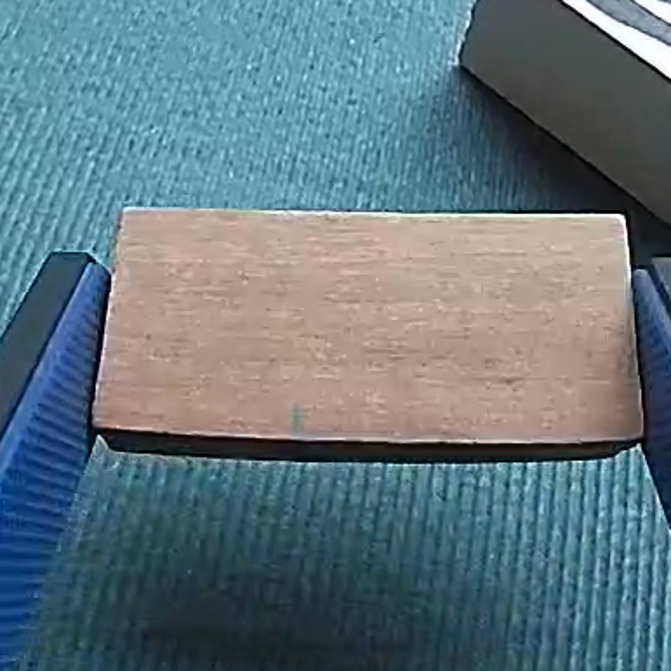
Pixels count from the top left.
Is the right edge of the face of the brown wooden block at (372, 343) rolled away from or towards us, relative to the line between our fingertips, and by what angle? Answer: 0 degrees
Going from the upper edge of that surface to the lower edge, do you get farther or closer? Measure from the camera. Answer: closer
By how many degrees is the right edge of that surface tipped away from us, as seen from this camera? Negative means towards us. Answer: 2
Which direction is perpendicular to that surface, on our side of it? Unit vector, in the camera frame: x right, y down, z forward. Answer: x=0.00, y=-0.26, z=-0.96
